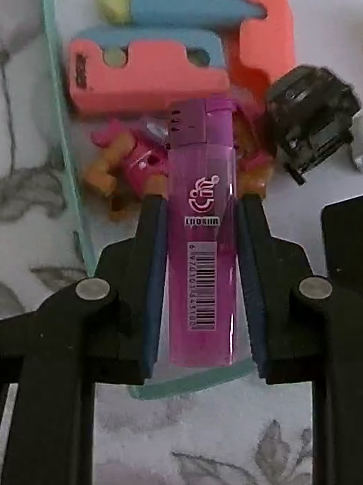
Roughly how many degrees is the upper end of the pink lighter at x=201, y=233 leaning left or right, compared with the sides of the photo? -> 1° left
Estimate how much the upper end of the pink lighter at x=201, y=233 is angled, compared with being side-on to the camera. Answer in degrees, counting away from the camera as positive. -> -7
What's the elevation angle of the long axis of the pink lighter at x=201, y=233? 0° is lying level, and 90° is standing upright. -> 9°
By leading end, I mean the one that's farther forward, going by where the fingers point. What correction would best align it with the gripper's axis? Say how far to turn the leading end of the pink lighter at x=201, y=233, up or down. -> turn it 63° down
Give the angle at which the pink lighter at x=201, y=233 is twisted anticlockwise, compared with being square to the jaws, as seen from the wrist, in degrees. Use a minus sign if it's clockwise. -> 1
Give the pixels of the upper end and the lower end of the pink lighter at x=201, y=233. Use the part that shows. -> x=199, y=97 and x=202, y=366
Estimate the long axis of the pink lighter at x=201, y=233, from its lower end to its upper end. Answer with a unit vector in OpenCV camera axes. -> x=-0.01, y=-0.99, z=-0.13
